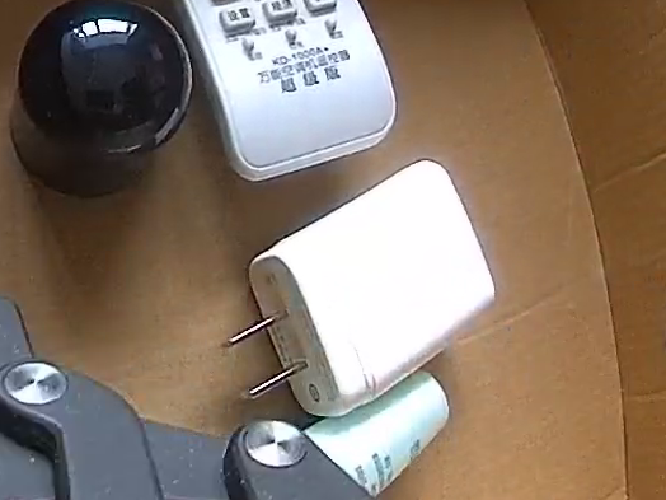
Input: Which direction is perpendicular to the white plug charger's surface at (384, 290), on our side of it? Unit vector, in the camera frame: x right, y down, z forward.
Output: (0.40, -0.23, -0.89)
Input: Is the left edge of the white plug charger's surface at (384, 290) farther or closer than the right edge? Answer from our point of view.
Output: Closer
